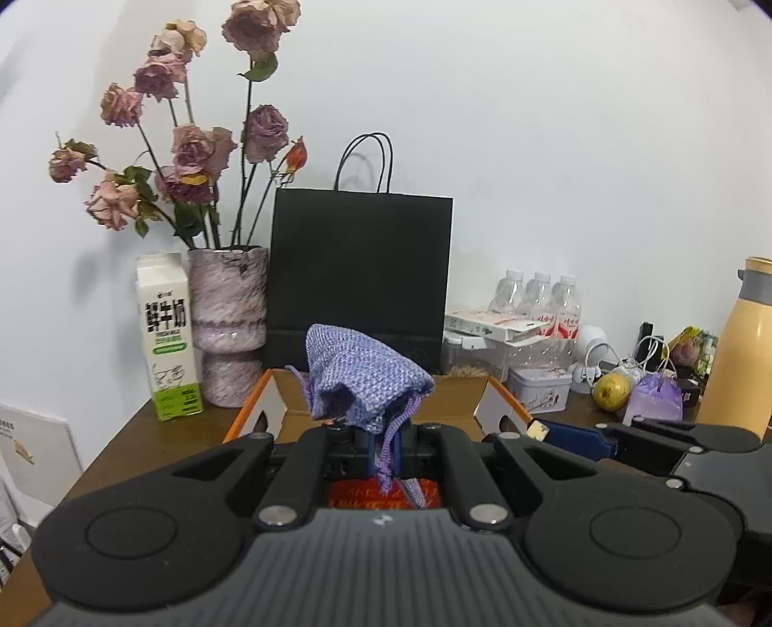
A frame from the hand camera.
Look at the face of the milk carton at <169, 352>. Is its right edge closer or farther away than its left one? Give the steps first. Normal (right, down, forward): [0.69, 0.18, -0.71]
Result: Farther away.
